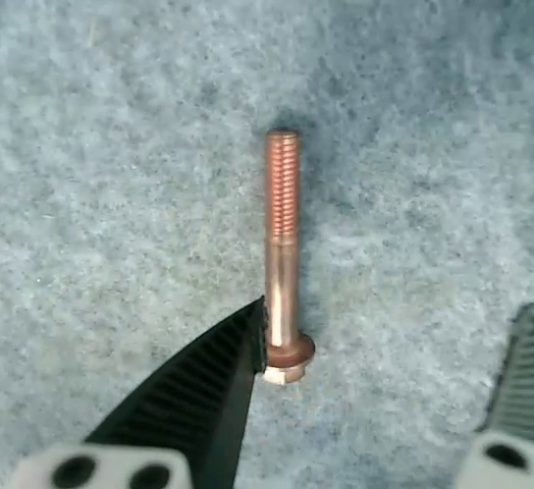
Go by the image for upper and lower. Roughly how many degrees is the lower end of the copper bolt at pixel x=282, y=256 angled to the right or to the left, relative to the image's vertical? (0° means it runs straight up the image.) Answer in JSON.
{"direction": "right", "degrees": 1}
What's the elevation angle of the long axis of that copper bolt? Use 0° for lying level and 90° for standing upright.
1 deg
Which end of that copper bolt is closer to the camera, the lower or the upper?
upper
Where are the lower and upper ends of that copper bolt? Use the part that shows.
x=285, y=383 and x=280, y=130
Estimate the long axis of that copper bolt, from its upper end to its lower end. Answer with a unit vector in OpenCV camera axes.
[0.03, 0.91, 0.41]
